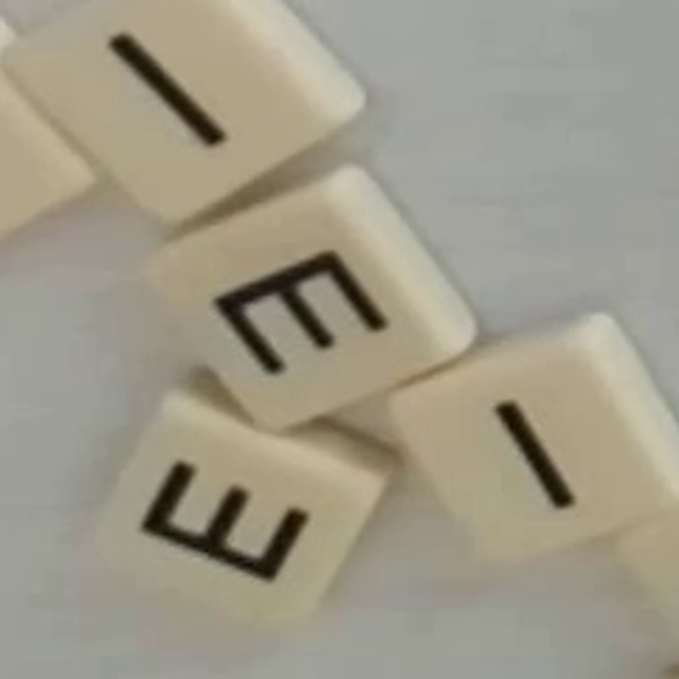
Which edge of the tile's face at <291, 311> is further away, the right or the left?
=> The left edge
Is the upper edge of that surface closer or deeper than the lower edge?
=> Closer
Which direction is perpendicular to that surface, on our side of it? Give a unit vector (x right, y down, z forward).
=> (-0.44, 0.51, -0.74)
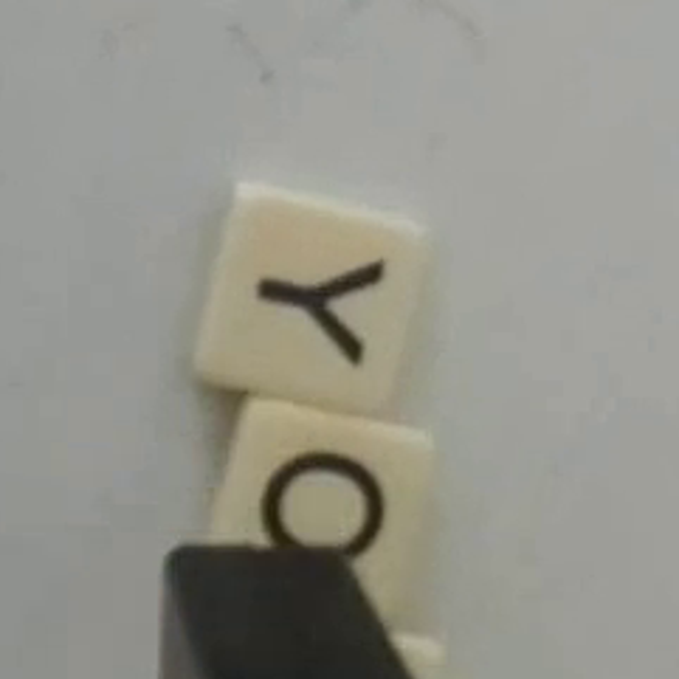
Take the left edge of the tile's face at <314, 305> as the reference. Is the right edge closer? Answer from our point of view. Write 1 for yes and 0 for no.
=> 0
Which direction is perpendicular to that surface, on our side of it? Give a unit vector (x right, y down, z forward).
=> (0.30, 0.07, -0.95)
